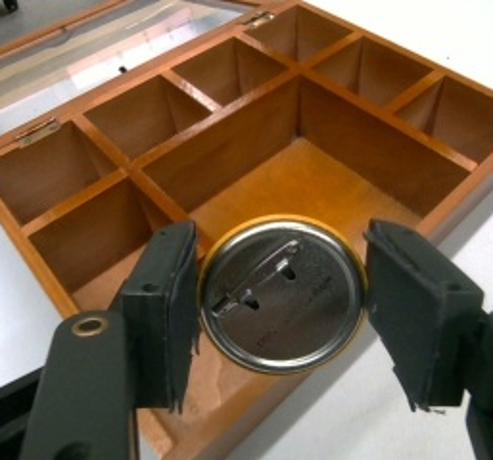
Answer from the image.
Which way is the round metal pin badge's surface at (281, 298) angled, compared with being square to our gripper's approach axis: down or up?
up
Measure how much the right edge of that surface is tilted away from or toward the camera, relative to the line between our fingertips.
0 degrees
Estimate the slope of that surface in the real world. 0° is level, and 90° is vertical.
36 degrees
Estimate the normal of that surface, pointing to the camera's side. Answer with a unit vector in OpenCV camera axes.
(0.02, 0.00, -1.00)
